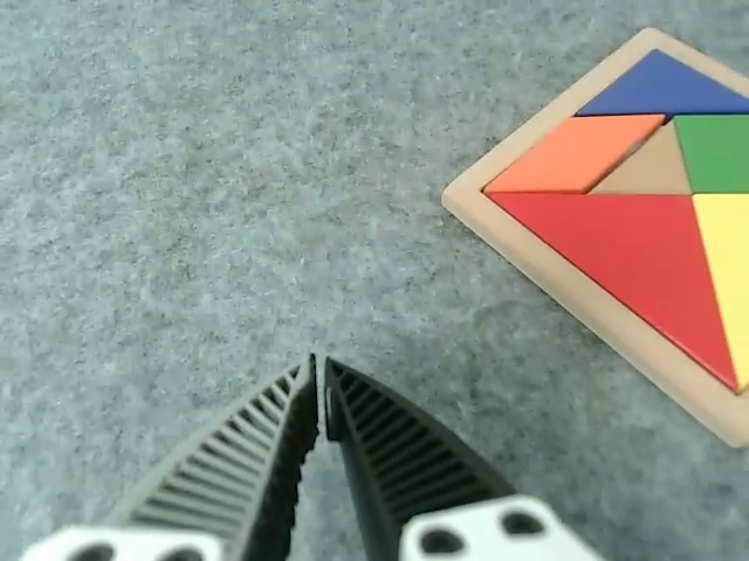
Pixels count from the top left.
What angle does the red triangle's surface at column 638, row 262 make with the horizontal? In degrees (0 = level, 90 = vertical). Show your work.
Normal (right, down, forward): x=-0.14, y=-0.46, z=-0.88
Up: x=-0.14, y=-0.43, z=-0.89
Result: 2°
